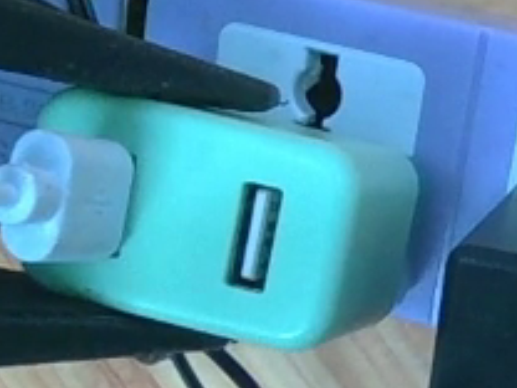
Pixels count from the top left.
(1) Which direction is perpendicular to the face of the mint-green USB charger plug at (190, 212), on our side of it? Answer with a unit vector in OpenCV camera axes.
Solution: [-0.28, 0.00, -0.96]
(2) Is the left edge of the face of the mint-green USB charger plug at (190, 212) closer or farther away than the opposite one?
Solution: farther away
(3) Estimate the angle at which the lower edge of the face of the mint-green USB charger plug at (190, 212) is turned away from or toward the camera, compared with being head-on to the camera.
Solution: 1° away from the camera
